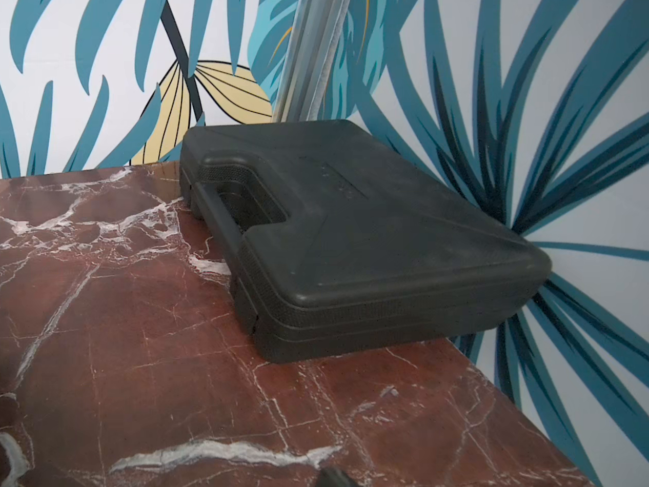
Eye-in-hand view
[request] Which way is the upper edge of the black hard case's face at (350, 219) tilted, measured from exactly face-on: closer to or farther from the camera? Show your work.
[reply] Normal (right, down, forward): (0.31, -0.78, -0.54)
Result: farther
